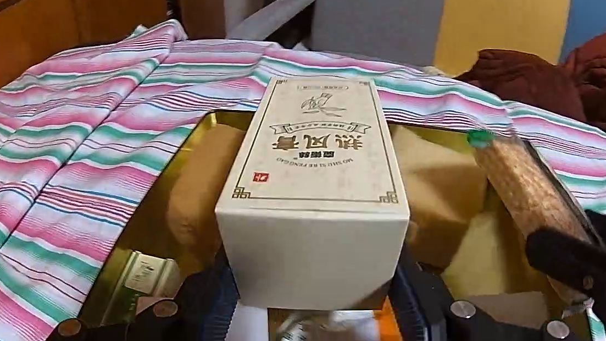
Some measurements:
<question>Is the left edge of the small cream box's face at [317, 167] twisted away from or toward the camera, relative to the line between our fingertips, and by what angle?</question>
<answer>away by 2 degrees</answer>
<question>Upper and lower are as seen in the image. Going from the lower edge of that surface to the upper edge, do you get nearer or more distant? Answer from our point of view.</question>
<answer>more distant</answer>
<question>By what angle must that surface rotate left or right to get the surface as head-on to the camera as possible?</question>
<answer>turn it right by 1 degree</answer>
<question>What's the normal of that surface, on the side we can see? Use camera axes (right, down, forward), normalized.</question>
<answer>[-0.04, -0.78, -0.62]</answer>
